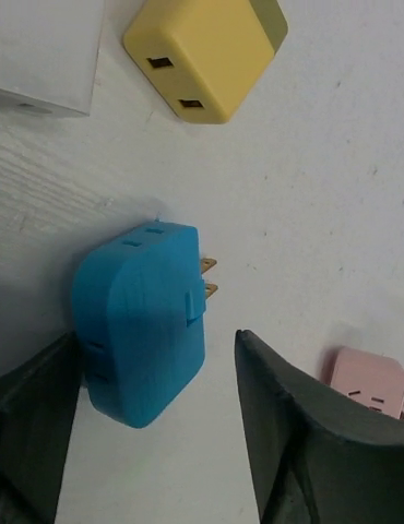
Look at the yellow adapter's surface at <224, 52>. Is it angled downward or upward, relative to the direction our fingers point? Up.
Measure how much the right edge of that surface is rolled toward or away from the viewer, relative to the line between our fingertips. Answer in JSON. {"direction": "away", "degrees": 36}
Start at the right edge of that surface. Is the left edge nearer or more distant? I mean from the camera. Nearer.
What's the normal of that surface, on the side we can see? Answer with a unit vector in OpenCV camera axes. x=0.63, y=0.29, z=-0.72
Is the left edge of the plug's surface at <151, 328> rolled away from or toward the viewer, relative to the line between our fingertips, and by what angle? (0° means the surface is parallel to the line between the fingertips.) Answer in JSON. {"direction": "toward", "degrees": 53}
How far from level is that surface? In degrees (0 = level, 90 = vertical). 13°.
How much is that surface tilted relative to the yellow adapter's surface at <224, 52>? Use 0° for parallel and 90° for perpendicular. 18°.
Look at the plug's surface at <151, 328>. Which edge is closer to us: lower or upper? The upper edge.
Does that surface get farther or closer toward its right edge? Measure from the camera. Farther.
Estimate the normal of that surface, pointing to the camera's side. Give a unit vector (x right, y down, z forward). x=0.83, y=0.12, z=-0.54
